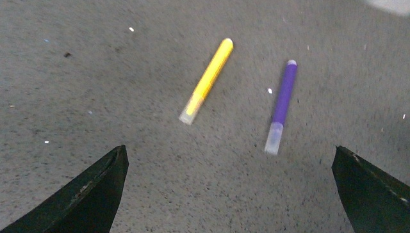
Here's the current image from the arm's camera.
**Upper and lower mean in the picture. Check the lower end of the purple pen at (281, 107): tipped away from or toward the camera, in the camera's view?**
toward the camera

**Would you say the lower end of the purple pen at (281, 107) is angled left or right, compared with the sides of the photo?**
left

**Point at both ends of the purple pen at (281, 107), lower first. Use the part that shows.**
(270, 153) and (293, 60)

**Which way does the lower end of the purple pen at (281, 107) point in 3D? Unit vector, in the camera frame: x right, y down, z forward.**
x=-0.32, y=0.89, z=-0.31

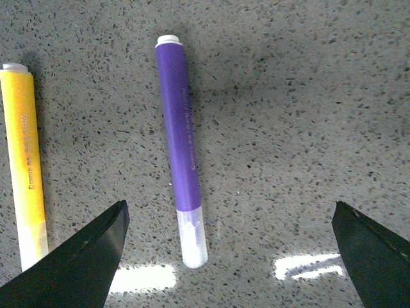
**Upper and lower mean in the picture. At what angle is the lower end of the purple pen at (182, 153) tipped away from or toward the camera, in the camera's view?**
away from the camera by 5°

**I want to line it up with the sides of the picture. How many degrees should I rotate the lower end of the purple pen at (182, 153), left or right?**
turn it left by 7°

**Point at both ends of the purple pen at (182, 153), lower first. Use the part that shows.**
(196, 267) and (167, 35)

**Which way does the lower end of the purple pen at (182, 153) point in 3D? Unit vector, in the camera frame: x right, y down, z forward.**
x=0.11, y=0.99, z=0.09

